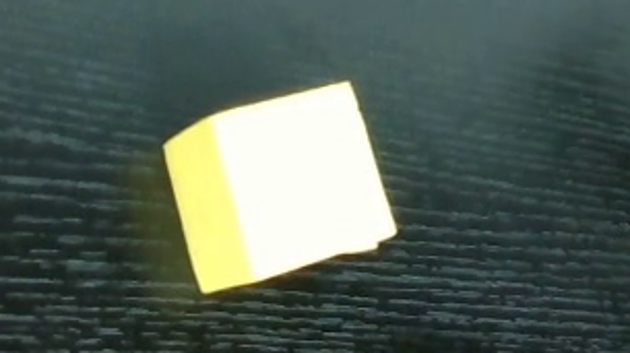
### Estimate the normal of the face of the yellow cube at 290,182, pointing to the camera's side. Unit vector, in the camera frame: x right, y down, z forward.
(0.42, -0.19, -0.89)

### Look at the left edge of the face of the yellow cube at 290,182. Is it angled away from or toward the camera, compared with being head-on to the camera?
toward

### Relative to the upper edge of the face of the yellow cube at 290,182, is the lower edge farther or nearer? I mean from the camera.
nearer

